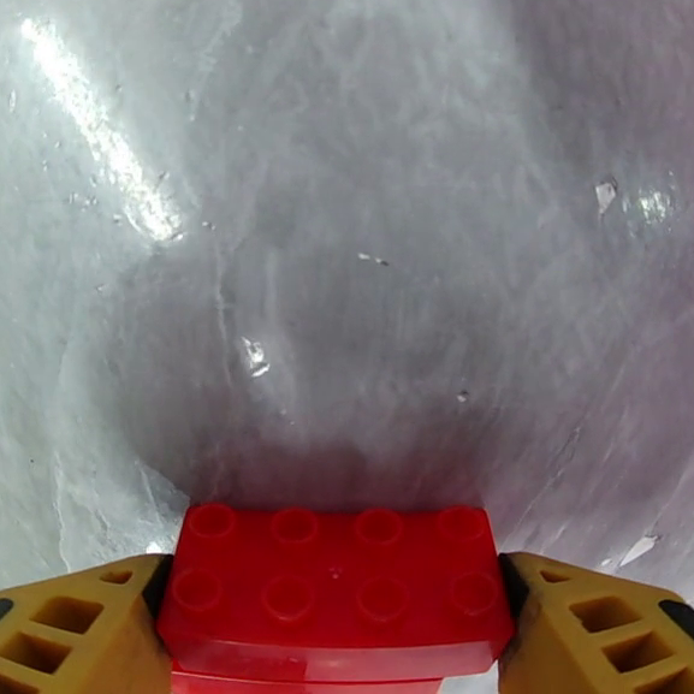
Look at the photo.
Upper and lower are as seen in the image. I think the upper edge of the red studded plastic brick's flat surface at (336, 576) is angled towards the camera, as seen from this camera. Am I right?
No

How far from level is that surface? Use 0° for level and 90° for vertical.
81 degrees

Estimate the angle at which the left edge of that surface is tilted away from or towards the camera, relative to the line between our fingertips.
Towards the camera by 2 degrees

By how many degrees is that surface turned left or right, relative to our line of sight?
Right by 2 degrees

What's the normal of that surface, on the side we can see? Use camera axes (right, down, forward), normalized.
x=0.04, y=-0.76, z=-0.65

